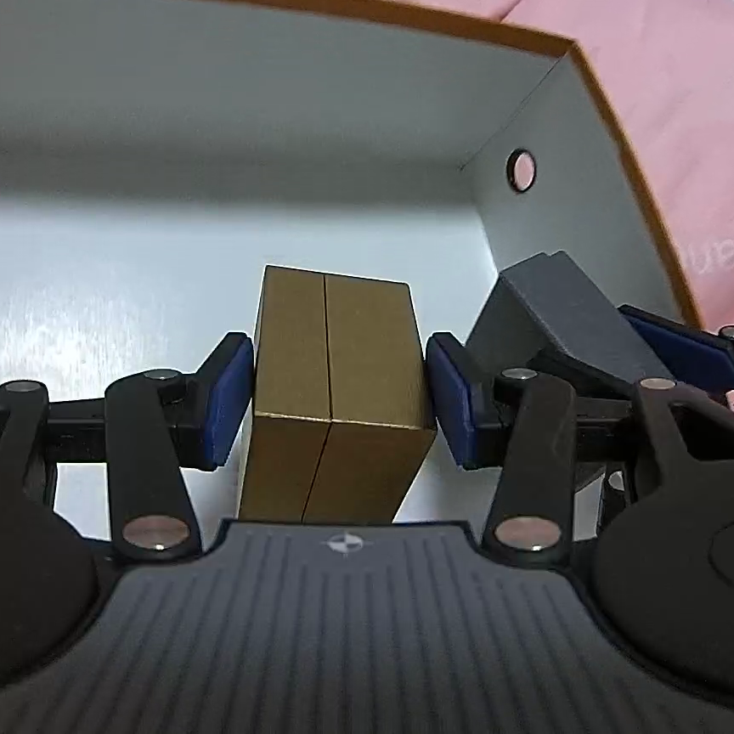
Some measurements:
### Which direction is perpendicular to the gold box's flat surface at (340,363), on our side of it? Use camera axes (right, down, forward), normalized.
[0.17, -0.68, -0.72]

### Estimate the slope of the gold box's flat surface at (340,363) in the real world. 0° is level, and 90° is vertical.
29°.

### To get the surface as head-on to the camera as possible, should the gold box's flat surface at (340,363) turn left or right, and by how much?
Turn it left by 12°.

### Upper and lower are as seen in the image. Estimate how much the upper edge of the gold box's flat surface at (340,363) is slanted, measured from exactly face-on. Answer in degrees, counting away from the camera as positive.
43

